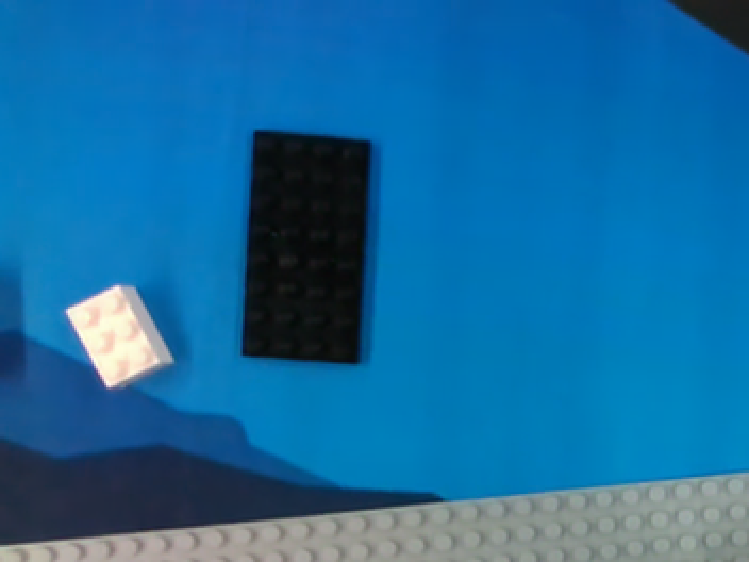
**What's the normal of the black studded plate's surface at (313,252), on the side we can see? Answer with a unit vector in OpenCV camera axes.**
[-0.22, -0.07, -0.97]

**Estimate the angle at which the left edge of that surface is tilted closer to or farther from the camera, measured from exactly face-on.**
Farther from the camera by 16 degrees

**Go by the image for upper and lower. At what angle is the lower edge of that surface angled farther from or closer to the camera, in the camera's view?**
Closer to the camera by 5 degrees

